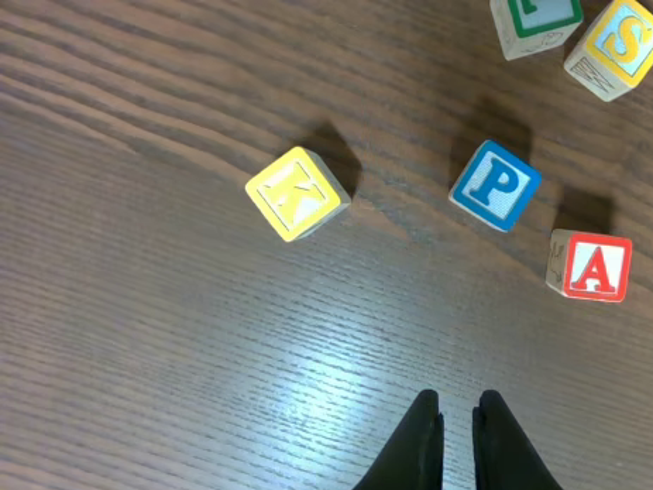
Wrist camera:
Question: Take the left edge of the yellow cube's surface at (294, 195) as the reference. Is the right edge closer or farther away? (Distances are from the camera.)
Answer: Closer

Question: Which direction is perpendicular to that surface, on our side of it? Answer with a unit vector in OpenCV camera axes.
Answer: x=-0.18, y=0.08, z=-0.98

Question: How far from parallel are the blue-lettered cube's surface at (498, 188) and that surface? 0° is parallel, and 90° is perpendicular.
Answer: 2 degrees

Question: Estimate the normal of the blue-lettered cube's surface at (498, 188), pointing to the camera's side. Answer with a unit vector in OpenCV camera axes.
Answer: x=-0.21, y=0.09, z=-0.97

